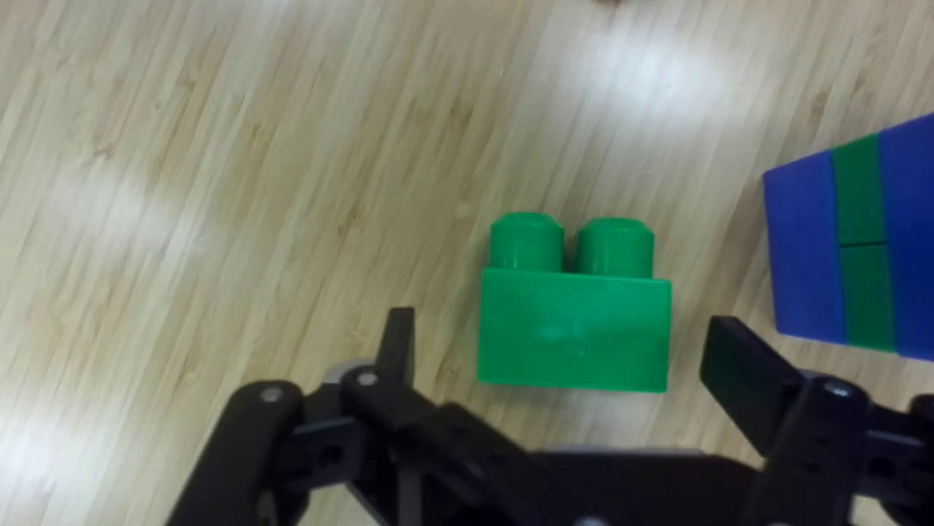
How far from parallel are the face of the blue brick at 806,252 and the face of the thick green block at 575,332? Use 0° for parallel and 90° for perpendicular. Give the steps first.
Normal (right, down, forward): x=-1.00, y=0.06, z=-0.01
Other normal: x=-0.04, y=-0.01, z=-1.00
Result: 87 degrees
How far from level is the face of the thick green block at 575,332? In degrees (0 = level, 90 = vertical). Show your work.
Normal (right, down, forward): x=-0.04, y=-0.01, z=-1.00
Up: x=0.01, y=0.00, z=-1.00
Result: 3 degrees
